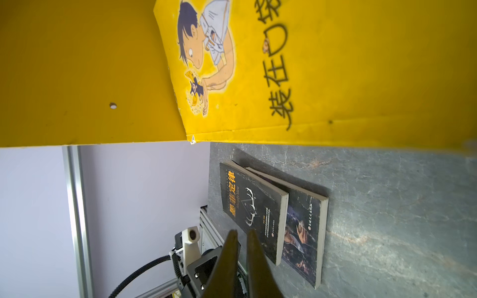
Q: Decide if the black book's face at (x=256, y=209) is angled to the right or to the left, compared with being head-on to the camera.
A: Left.
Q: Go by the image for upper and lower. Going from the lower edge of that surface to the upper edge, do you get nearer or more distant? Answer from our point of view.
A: Nearer.
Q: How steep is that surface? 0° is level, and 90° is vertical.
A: 4 deg.
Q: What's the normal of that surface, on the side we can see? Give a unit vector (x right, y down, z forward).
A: x=-0.80, y=0.15, z=-0.58
